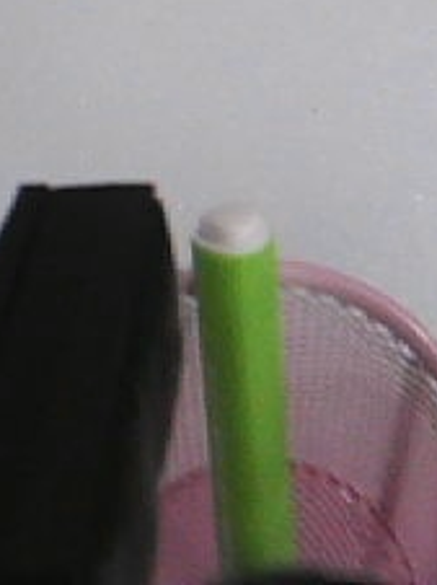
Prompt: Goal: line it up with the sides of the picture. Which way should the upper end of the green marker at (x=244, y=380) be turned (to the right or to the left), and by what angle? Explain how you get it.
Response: Ends: upper (x=233, y=205); lower (x=255, y=572)
Result: Turn it 3 degrees right

